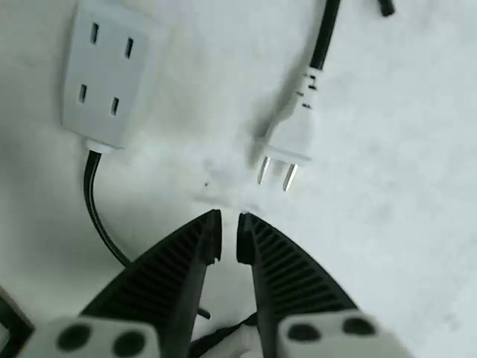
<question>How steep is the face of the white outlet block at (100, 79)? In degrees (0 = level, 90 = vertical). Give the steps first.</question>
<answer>Normal (right, down, forward): x=-0.03, y=0.47, z=-0.88
Up: x=-0.02, y=0.47, z=-0.88
Result: 1°.</answer>
